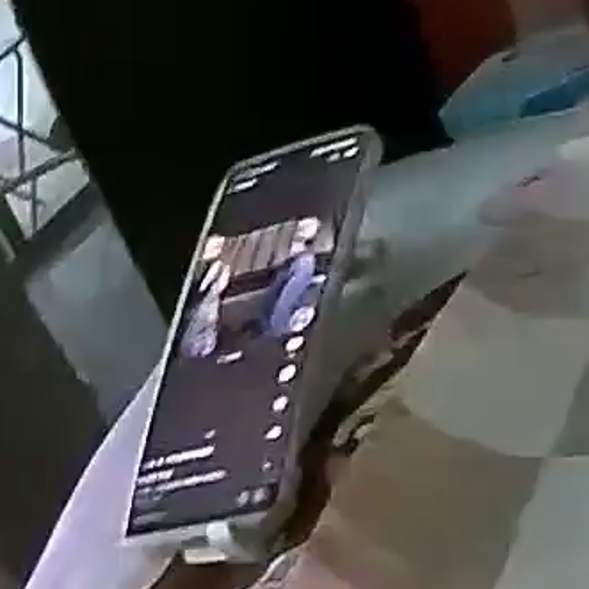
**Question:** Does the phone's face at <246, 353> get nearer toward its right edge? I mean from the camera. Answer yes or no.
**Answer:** yes

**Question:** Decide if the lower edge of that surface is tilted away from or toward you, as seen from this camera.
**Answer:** toward

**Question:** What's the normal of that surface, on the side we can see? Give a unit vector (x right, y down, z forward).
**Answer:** (-0.53, -0.55, -0.64)

